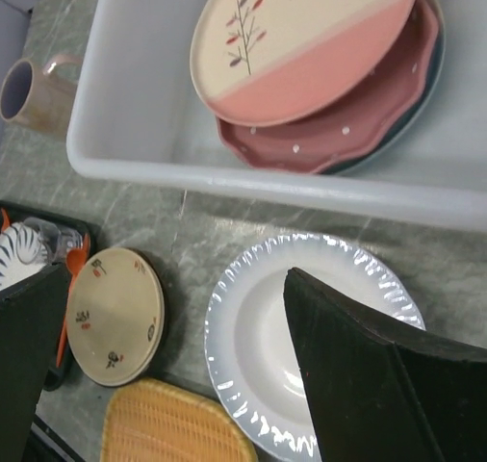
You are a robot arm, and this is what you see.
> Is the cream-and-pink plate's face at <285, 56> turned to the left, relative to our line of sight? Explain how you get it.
Normal (right, down, forward): [-0.49, -0.18, -0.85]
Result: Yes
